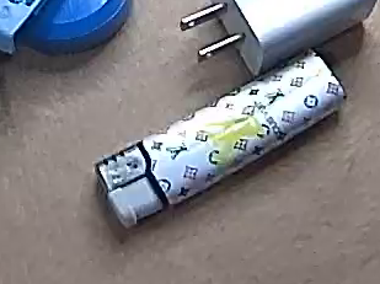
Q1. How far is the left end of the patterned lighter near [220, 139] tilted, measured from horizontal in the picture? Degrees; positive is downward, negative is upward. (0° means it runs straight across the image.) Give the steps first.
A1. Ends: left [105, 201]; right [333, 72]
Result: 29

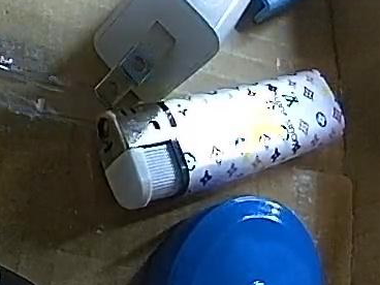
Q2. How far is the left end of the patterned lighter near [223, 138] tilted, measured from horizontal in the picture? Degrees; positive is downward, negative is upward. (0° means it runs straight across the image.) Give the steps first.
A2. Ends: left [102, 172]; right [340, 98]
Result: 17

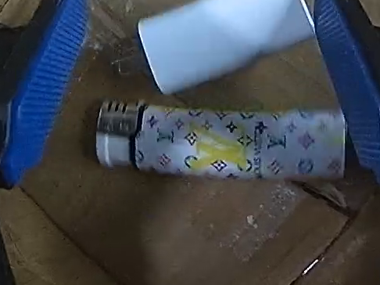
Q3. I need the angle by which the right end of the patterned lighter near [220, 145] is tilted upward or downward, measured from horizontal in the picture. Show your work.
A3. Ends: right [344, 147]; left [96, 129]
Result: 4 deg down.

